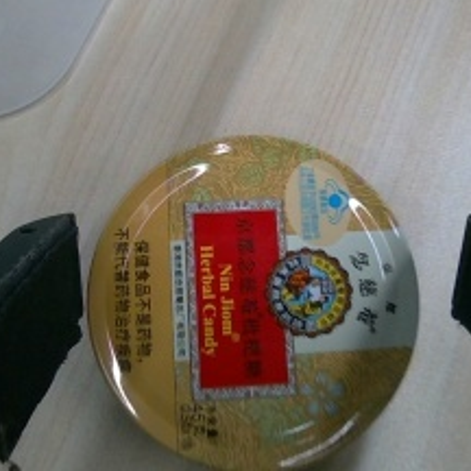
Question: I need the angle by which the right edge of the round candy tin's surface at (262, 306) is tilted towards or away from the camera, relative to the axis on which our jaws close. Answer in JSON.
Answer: {"direction": "away", "degrees": 2}

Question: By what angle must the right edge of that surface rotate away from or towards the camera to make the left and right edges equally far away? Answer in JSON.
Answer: {"turn": "towards", "degrees": 6}

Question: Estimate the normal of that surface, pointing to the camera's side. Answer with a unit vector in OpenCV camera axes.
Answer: [0.04, -0.13, -0.99]

